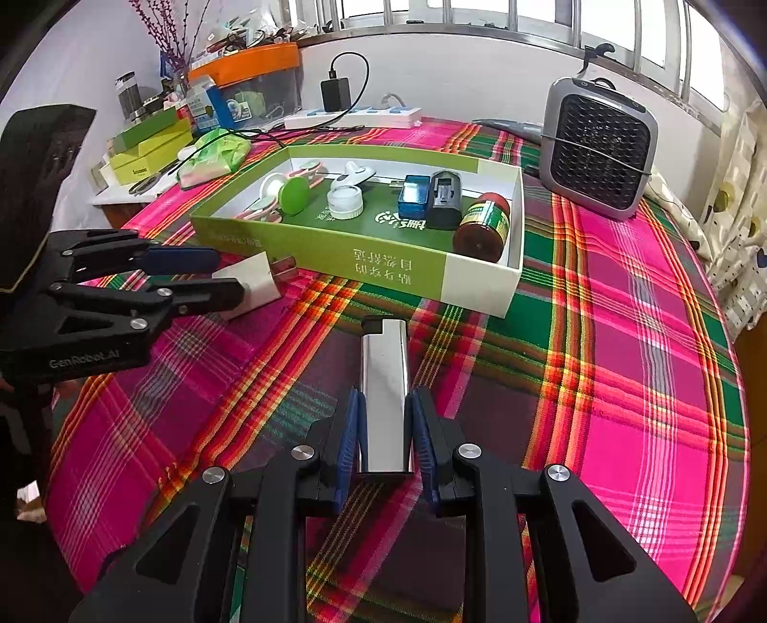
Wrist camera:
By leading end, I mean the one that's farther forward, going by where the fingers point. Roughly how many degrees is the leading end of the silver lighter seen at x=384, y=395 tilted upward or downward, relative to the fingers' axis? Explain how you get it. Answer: Ends: upper x=384, y=316; lower x=384, y=474
Axis, lower to upper (right, down, forward): x=0.00, y=-0.79, z=0.61
Fingers: x=-0.01, y=-0.22, z=0.98
Result: 40° upward.
